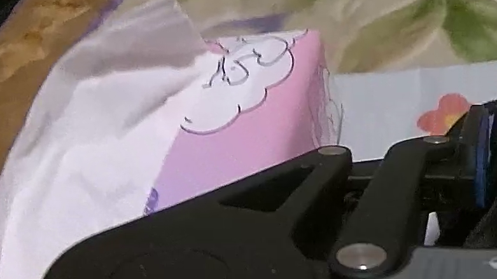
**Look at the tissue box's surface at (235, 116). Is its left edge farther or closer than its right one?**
farther

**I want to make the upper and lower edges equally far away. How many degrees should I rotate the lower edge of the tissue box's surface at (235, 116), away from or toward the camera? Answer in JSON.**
{"turn": "away", "degrees": 45}

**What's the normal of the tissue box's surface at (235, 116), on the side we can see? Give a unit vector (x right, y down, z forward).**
x=-0.18, y=-0.66, z=-0.73

